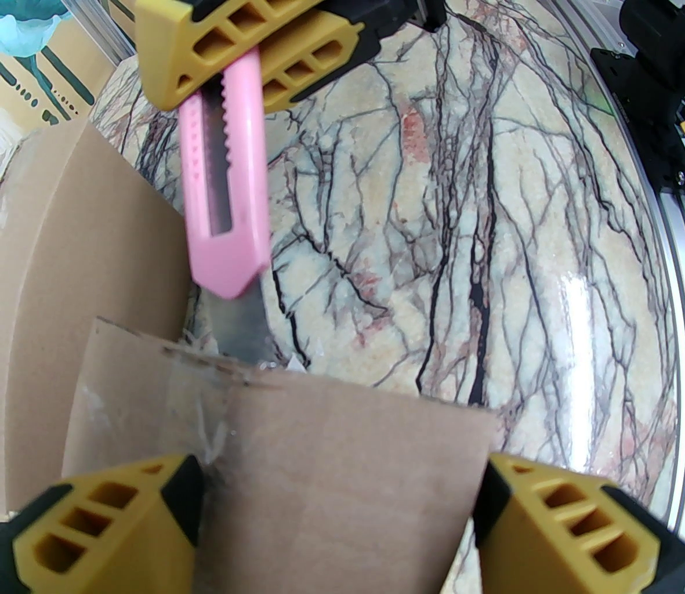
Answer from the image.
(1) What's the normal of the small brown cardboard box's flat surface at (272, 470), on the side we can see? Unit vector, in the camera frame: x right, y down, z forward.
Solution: (-0.26, -0.30, -0.92)
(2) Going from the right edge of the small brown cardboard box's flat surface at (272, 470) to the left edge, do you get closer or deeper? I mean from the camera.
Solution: deeper
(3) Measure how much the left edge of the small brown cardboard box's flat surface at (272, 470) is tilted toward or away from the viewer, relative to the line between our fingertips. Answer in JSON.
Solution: {"direction": "away", "degrees": 19}
